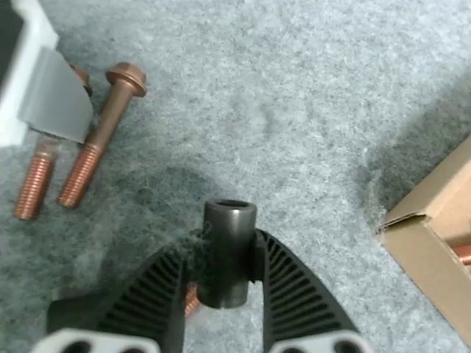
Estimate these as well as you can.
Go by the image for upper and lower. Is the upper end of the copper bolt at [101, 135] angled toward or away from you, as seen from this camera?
Away
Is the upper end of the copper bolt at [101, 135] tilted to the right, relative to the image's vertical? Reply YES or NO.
YES
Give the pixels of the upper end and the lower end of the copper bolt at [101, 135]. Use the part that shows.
[136, 66] and [65, 206]
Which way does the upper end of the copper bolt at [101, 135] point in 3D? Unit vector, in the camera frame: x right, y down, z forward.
x=0.33, y=-0.91, z=0.26
